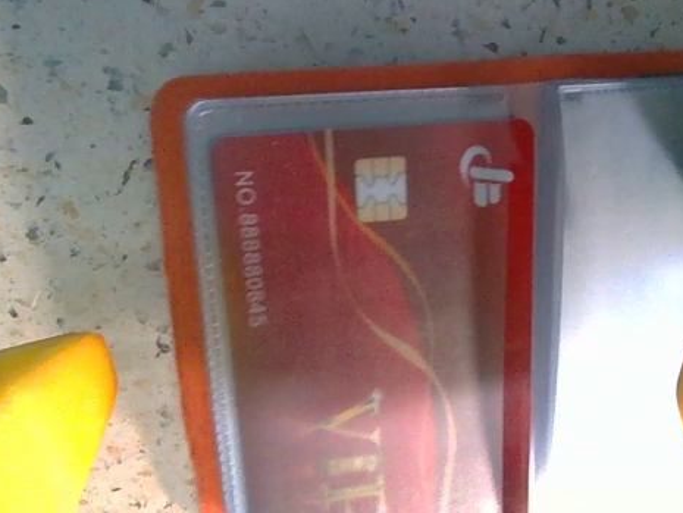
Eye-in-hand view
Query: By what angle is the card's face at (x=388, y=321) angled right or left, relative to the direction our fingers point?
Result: 7° right.
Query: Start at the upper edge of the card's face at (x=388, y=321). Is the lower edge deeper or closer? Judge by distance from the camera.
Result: Deeper.
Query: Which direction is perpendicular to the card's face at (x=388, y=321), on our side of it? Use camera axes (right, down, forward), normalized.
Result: x=0.02, y=0.39, z=-0.92
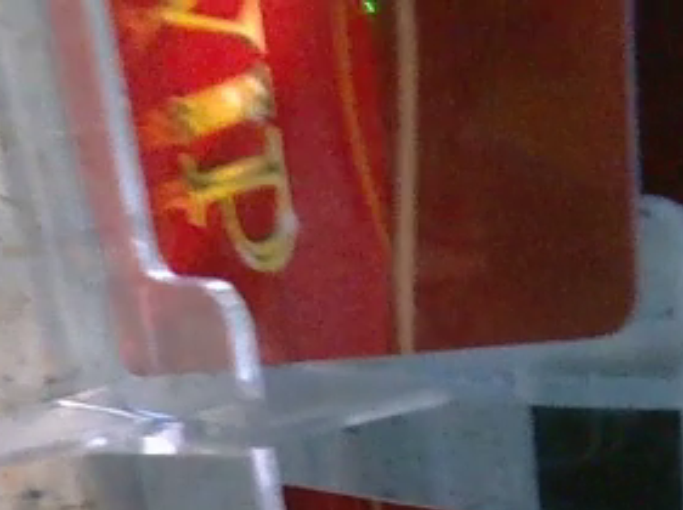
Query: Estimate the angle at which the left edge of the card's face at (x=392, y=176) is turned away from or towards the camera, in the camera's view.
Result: 32° away.
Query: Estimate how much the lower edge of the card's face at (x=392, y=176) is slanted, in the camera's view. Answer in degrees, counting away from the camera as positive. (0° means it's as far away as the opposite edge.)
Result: 5
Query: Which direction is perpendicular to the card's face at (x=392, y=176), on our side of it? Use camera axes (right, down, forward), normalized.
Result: x=-0.57, y=0.13, z=-0.81
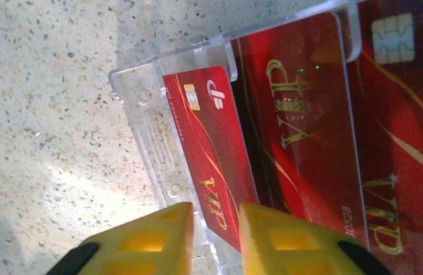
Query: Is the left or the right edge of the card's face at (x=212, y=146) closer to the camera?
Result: Right.
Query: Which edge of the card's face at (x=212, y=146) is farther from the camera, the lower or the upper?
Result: Lower.
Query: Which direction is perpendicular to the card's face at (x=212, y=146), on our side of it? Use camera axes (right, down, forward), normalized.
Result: x=-0.79, y=0.38, z=-0.48
